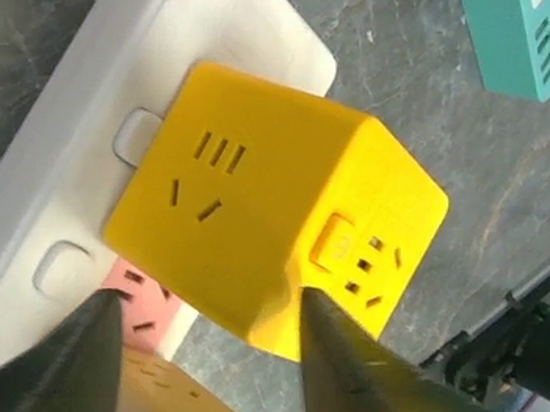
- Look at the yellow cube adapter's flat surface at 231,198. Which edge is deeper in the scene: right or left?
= the left edge
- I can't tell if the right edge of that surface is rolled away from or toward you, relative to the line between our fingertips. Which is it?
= toward me
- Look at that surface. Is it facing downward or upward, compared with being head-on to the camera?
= upward
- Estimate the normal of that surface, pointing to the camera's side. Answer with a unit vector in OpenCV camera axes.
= x=-0.50, y=-0.32, z=-0.80
